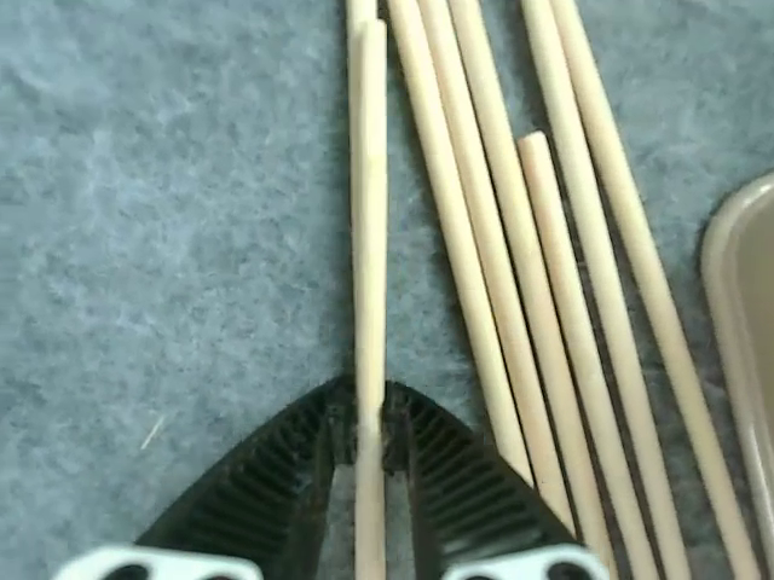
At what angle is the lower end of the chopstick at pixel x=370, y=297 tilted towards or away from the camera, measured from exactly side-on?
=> Away by 7 deg.
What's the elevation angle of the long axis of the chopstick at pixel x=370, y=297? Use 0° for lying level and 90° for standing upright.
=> 3 deg.
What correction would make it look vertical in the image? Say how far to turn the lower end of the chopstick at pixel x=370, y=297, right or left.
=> Turn it right by 1 deg.
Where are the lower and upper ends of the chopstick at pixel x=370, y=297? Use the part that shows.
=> x=365, y=579 and x=375, y=19
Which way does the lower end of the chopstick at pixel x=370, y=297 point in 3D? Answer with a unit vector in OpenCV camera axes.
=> (-0.02, 1.00, 0.09)
